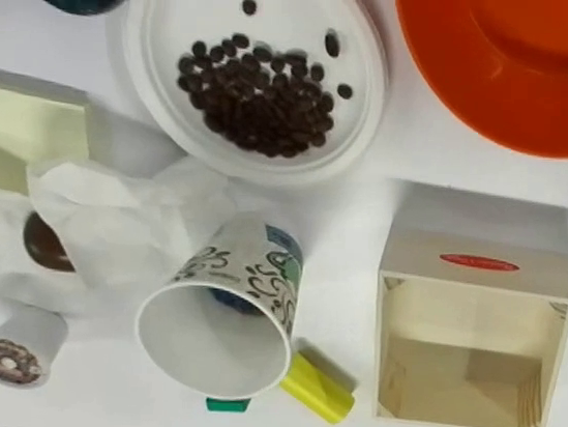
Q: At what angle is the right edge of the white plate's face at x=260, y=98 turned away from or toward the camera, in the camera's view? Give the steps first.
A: Normal (right, down, forward): [-0.24, 0.44, -0.86]
Result: 16 degrees toward the camera
